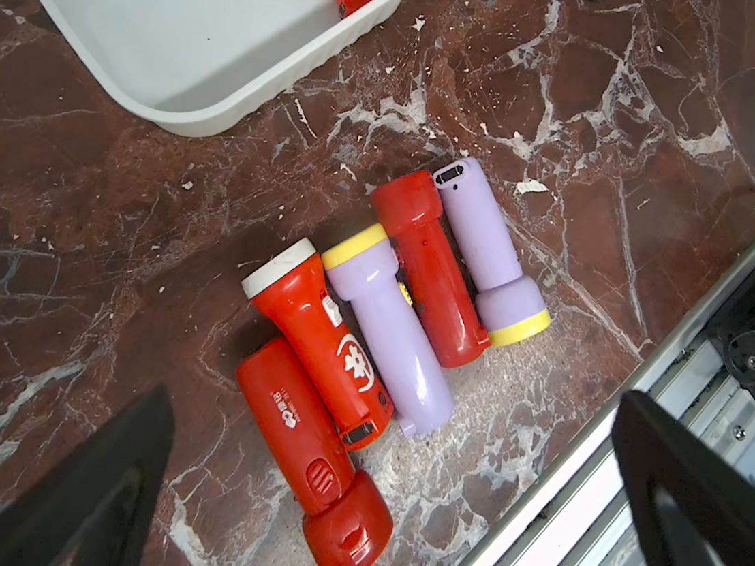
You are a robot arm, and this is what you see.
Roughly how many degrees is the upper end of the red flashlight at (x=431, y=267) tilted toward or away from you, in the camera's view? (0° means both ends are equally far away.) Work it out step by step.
Ends: upper (x=401, y=177); lower (x=464, y=365)
Axis, lower to upper (right, down, forward): x=-0.34, y=-0.93, z=-0.12
Result: 8° toward me
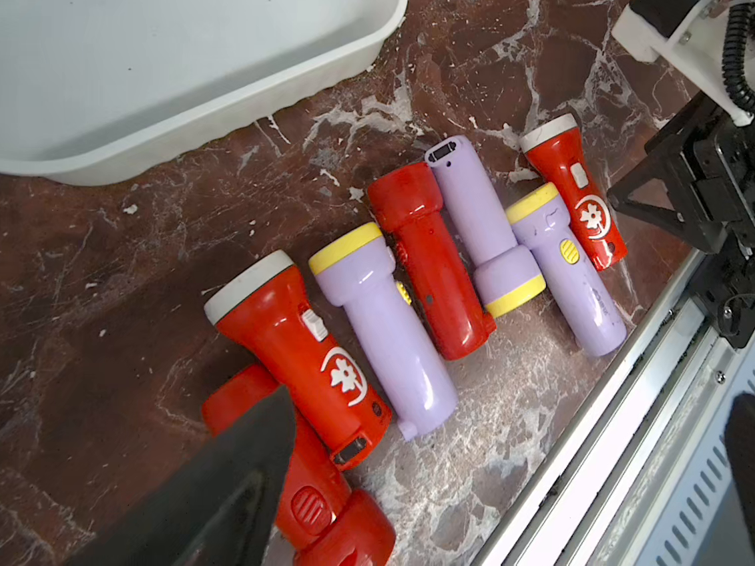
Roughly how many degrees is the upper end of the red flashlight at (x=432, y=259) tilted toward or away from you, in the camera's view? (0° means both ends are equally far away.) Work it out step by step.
Ends: upper (x=392, y=172); lower (x=473, y=351)
Axis, lower to upper (right, down, forward): x=-0.44, y=-0.90, z=-0.05
Result: 4° toward me
